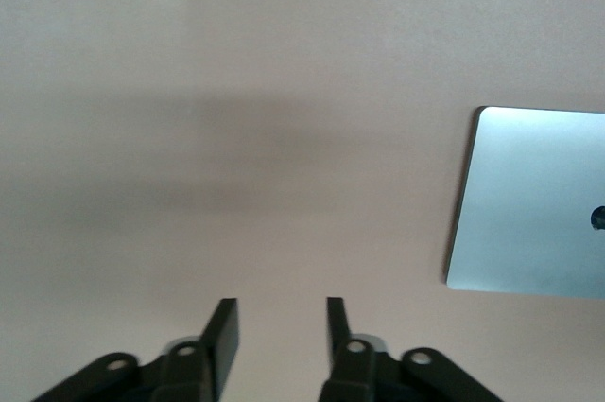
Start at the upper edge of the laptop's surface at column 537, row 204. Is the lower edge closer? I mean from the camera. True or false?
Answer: False
